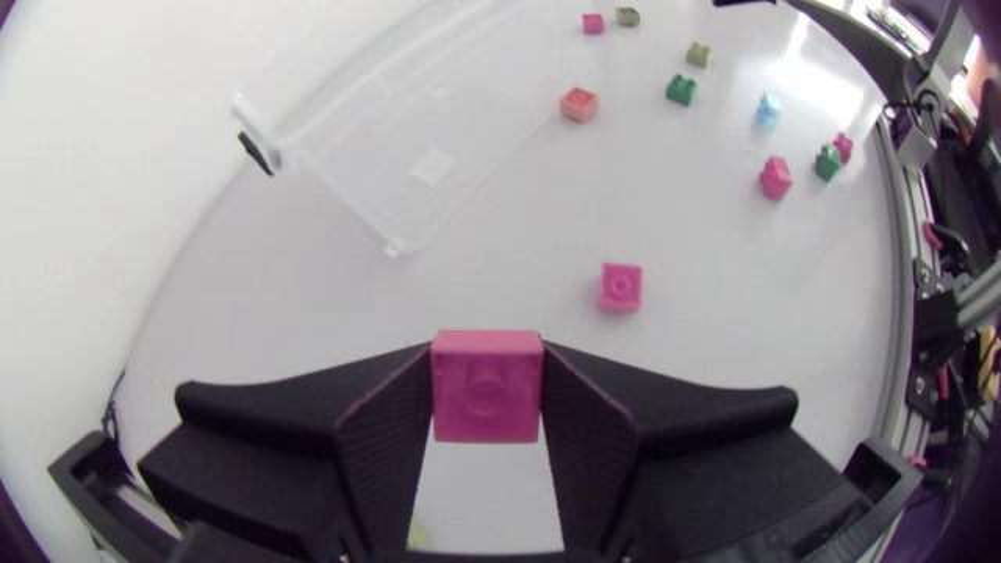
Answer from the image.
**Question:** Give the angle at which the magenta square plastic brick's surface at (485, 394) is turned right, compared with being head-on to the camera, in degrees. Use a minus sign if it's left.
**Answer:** -3

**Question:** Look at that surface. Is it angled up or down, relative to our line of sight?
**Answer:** down

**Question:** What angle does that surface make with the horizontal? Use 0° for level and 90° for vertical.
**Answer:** 32°

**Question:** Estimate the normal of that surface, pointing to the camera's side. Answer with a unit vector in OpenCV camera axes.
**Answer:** (-0.01, 0.11, -0.99)

